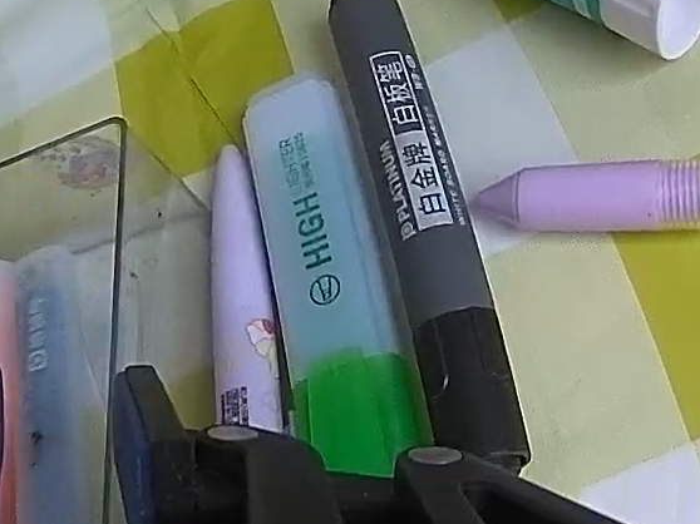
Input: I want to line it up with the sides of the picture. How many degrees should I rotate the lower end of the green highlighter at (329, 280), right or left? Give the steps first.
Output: Ends: lower (365, 481); upper (284, 81)
Result: turn it left by 11 degrees
